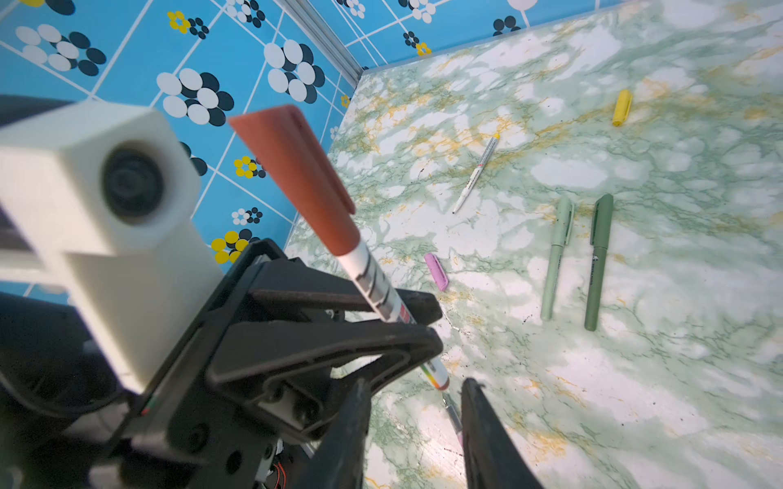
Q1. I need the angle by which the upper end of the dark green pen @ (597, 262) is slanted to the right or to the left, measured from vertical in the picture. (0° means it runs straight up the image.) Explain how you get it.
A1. Ends: upper (604, 194); lower (591, 331)
Result: Right by 5°

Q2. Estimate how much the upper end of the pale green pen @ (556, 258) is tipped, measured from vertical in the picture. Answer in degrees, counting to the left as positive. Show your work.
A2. Ends: upper (568, 196); lower (543, 319)
Result: -12

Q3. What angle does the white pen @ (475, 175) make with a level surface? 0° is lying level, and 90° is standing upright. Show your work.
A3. Ends: upper (498, 133); lower (453, 213)
Axis, lower to upper (right, down, forward): x=0.51, y=-0.86, z=-0.06
Up: x=-0.60, y=-0.33, z=-0.73
Result: 1°

